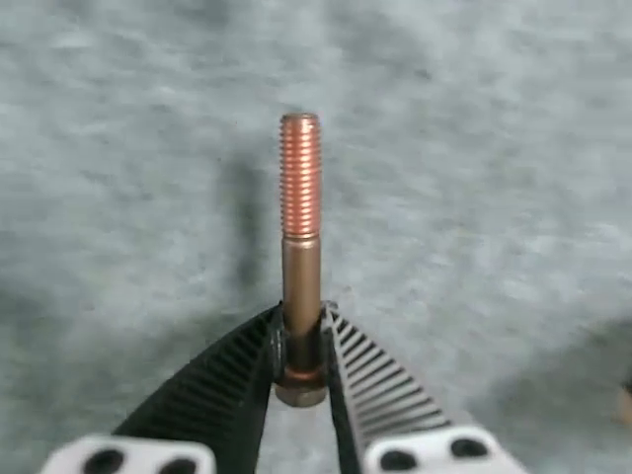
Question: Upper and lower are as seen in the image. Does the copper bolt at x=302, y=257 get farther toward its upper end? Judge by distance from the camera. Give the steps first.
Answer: Ends: upper x=299, y=114; lower x=304, y=406
Axis, lower to upper (right, down, forward): [-0.01, -0.94, -0.33]
Result: No

